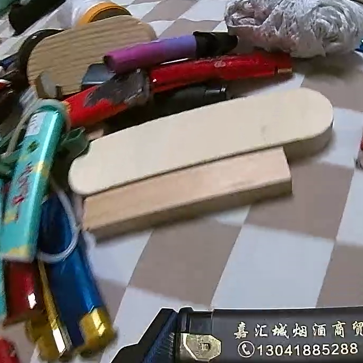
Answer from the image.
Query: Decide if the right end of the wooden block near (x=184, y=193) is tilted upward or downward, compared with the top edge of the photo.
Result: Up
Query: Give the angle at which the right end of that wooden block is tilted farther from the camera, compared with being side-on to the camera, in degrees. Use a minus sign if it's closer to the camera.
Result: -12
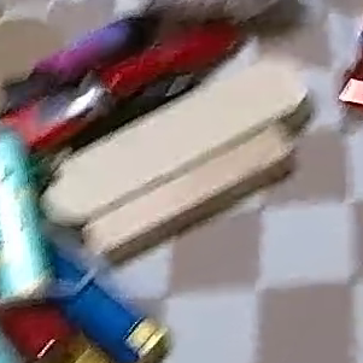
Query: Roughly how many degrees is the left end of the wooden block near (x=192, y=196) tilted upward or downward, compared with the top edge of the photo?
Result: Down by 28°
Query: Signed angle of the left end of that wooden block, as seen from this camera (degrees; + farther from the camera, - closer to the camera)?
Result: -10
